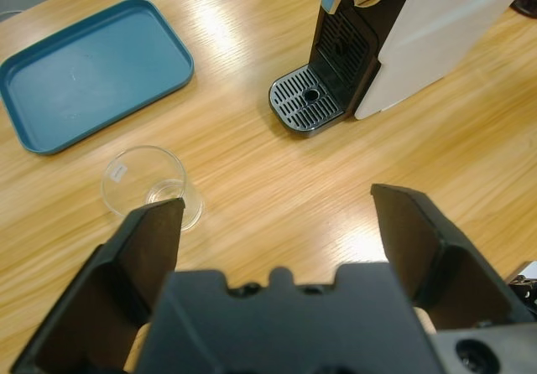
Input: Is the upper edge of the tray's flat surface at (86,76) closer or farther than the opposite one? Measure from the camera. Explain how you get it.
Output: Normal (right, down, forward): x=0.04, y=-0.32, z=-0.95
Result: Farther
